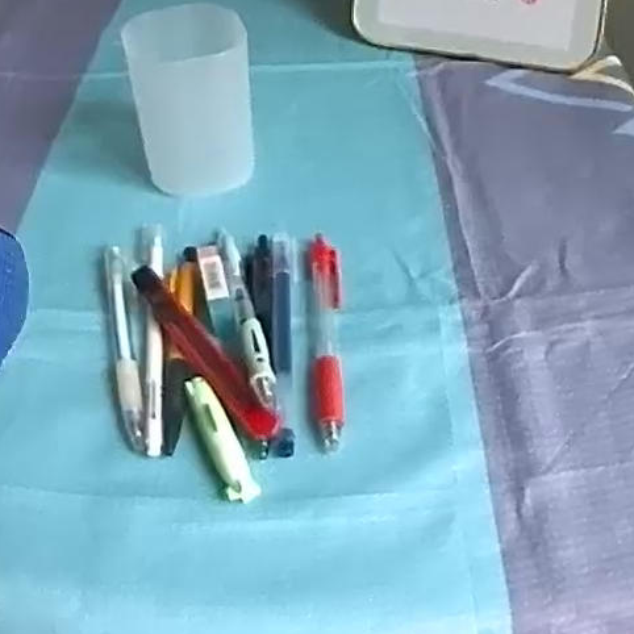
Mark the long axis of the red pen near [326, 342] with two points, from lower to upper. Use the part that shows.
[329, 450] and [323, 234]
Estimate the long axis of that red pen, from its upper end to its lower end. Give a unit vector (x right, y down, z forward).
[0.01, 0.73, -0.69]
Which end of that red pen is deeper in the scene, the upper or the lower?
upper
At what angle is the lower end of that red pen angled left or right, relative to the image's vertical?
2 deg right
